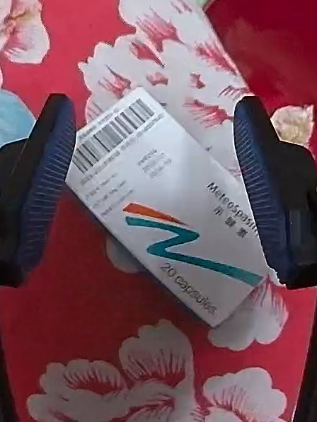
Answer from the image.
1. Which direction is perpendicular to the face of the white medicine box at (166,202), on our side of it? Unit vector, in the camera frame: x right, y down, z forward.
x=0.17, y=-0.19, z=-0.97
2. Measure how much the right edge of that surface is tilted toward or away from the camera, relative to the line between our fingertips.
Away by 9°.
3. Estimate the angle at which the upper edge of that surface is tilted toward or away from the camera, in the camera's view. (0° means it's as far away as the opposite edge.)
Away by 13°.
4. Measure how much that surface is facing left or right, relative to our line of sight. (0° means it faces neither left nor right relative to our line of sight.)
Right by 11°.
